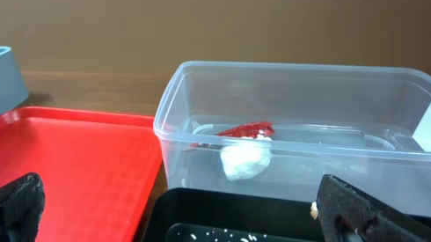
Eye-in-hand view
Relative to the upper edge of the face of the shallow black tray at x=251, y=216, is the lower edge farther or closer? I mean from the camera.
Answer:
Farther.
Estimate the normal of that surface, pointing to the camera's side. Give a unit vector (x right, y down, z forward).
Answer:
x=-0.07, y=0.49, z=-0.87
